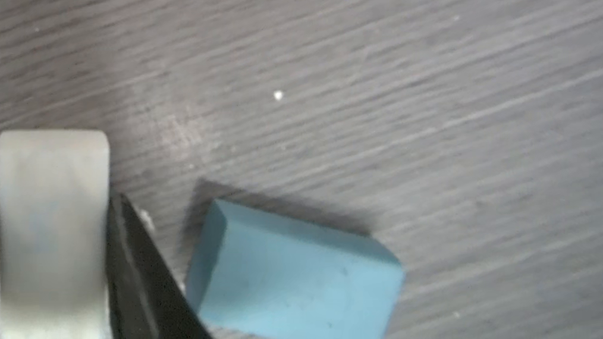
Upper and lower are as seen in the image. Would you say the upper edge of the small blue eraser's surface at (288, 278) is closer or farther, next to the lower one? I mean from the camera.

closer

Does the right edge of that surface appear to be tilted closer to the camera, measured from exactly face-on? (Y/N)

N

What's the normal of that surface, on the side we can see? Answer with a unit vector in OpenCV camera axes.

(0.47, 0.45, -0.76)

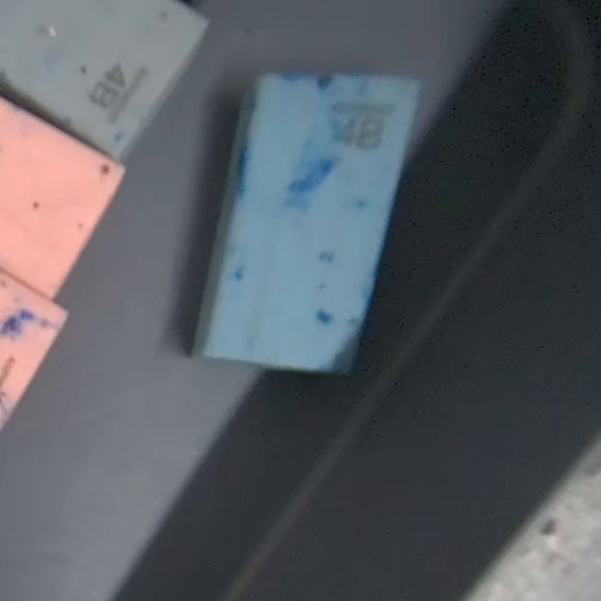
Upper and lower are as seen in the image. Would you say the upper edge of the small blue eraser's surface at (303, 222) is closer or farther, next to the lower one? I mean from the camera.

farther

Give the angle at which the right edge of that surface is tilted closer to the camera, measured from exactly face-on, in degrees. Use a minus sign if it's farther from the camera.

-21

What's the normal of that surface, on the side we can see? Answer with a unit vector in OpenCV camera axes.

(0.36, -0.17, -0.92)

